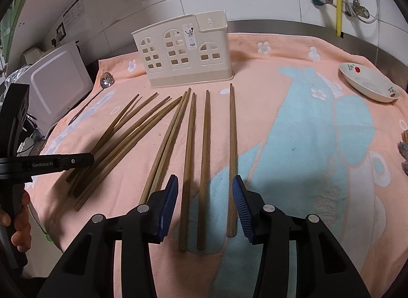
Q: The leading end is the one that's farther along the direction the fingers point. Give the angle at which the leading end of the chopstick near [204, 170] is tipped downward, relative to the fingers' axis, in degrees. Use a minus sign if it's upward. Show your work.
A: Ends: upper [208, 90]; lower [200, 250]
Axis, lower to upper (right, down, forward): x=0.04, y=-0.75, z=0.66
Fingers: x=0.00, y=-0.31, z=0.95
Result: -30
